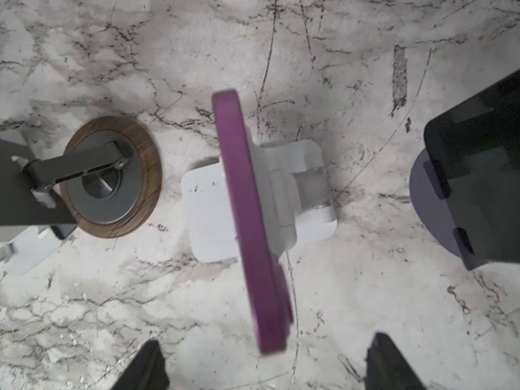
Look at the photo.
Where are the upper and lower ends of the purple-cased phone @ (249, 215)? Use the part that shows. (223, 91) and (277, 352)
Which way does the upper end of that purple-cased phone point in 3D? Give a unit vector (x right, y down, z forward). x=-0.22, y=-0.97, z=0.01
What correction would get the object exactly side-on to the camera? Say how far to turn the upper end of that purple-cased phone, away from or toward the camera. Turn it 2 degrees away from the camera.
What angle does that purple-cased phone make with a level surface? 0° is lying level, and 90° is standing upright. 0 degrees.
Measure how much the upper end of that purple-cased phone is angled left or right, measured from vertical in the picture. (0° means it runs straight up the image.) 12 degrees left.
